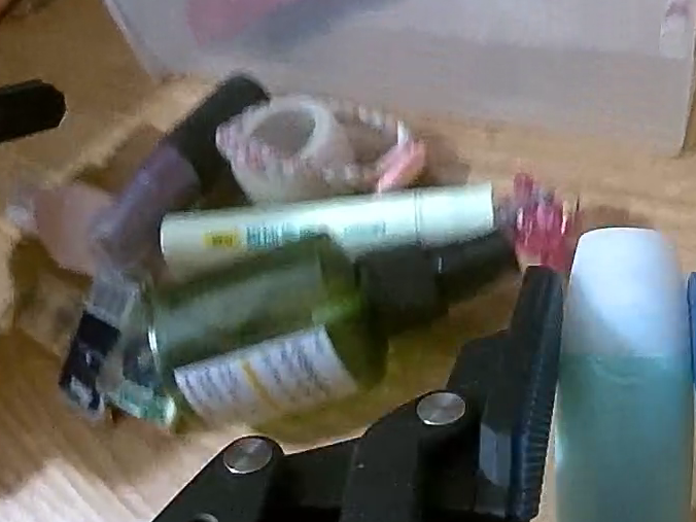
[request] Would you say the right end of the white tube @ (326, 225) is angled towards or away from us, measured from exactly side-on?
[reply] Towards us
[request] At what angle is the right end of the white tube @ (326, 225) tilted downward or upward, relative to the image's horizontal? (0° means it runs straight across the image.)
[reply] Upward by 5°
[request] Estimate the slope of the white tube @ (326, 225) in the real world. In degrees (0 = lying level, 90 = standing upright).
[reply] 6°
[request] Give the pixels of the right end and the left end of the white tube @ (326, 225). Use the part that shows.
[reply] (495, 209) and (159, 238)
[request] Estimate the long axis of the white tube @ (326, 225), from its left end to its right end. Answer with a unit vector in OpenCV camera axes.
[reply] x=0.96, y=-0.09, z=-0.26
